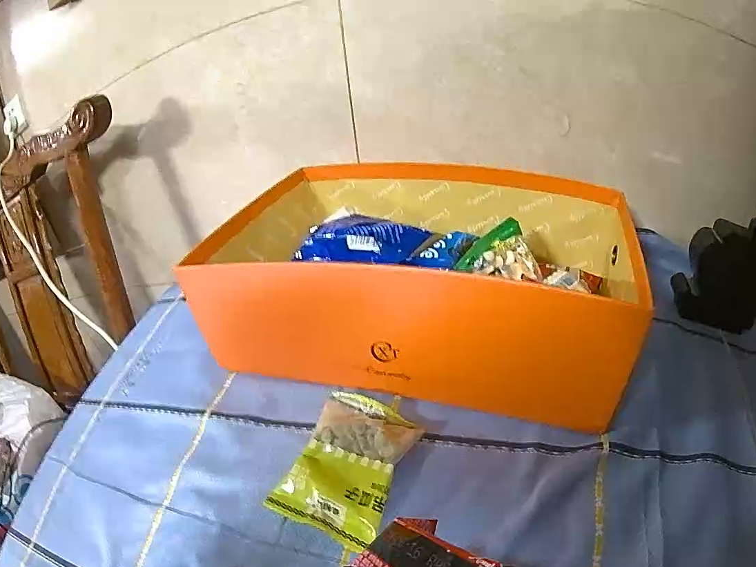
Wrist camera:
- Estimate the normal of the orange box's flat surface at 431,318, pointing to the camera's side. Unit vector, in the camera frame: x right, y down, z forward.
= x=-0.34, y=0.55, z=-0.76
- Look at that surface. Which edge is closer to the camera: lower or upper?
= The upper edge.
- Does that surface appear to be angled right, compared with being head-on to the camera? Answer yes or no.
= No.
